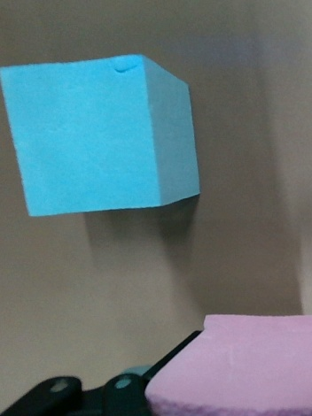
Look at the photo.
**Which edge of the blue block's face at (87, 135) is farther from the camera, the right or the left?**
left

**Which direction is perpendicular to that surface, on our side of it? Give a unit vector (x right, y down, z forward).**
x=-0.37, y=0.12, z=-0.92

